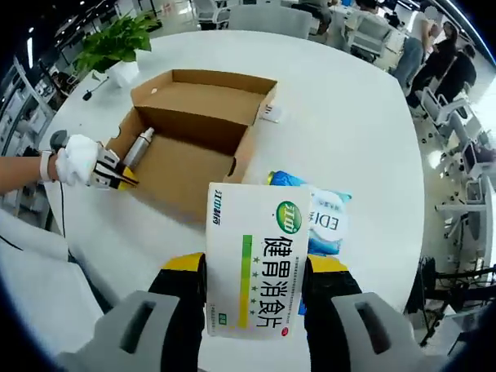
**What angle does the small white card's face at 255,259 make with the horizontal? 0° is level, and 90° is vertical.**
14 deg.

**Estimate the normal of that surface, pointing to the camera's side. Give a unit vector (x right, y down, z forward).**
[-0.03, -0.11, -0.99]

